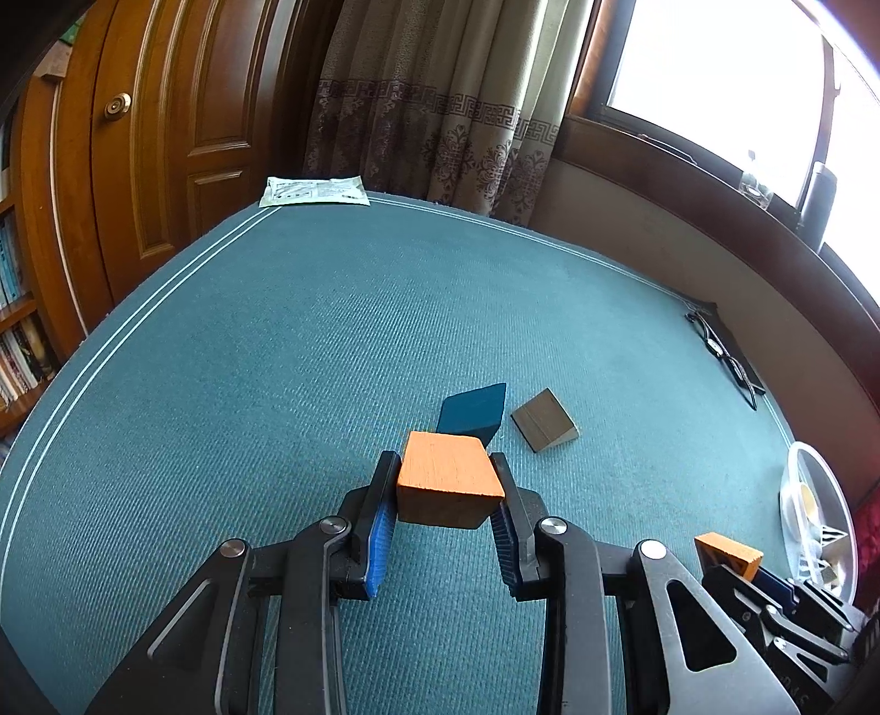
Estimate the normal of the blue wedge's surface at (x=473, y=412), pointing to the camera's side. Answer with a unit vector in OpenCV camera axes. [-0.52, -0.72, -0.47]
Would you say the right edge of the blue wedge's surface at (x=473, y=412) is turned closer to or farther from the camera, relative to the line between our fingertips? Closer to the camera.
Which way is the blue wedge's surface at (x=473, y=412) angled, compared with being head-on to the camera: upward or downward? Upward.
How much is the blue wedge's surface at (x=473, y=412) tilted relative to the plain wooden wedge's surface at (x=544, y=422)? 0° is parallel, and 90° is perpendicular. 29°.
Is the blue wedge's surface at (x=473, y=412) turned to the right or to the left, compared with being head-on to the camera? To the left.
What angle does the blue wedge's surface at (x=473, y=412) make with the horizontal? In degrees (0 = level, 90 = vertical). 45°.
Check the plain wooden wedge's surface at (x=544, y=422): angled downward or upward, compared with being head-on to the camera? Upward.
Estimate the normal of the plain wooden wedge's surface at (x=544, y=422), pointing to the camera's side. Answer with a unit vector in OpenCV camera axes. [-0.48, -0.36, -0.80]
